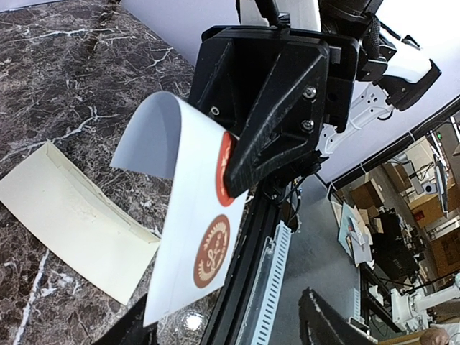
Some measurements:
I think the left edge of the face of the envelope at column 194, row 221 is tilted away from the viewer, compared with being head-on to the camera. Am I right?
no

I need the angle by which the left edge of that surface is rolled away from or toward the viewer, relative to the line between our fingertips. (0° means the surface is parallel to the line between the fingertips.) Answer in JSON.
{"direction": "toward", "degrees": 62}

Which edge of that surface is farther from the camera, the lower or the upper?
the lower edge

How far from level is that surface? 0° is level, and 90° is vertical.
40 degrees

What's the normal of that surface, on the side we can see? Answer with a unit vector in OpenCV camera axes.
(0.89, 0.13, -0.45)

